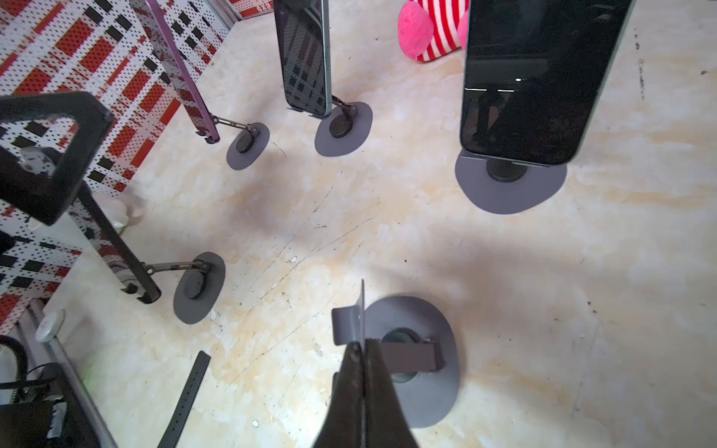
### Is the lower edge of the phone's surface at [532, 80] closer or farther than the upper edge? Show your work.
Normal (right, down, forward): [-0.61, 0.58, -0.55]
Result: Farther.

